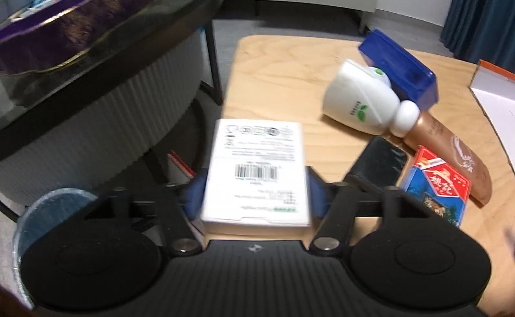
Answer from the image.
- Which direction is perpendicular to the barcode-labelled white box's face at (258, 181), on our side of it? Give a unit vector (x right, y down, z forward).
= [0.01, -0.61, -0.79]
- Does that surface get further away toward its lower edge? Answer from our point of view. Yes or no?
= no
